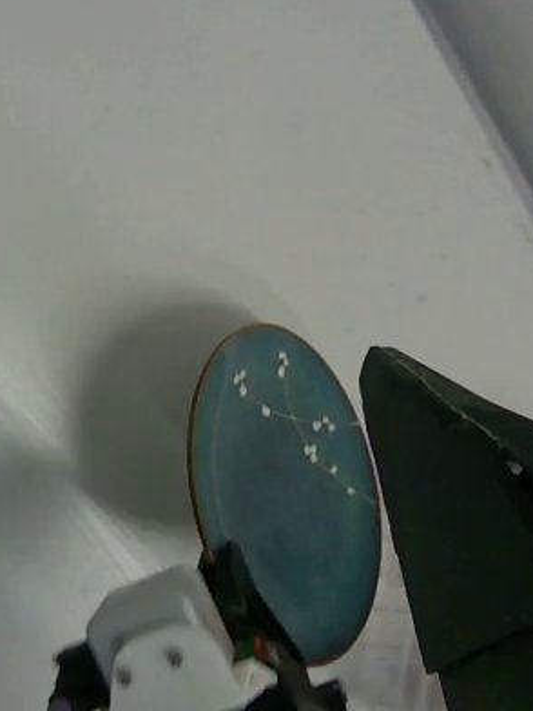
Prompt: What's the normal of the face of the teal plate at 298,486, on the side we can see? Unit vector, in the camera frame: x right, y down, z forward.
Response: [0.64, -0.20, -0.74]

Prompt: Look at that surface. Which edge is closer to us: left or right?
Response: the left edge

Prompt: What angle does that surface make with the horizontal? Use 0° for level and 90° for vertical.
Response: 17 degrees

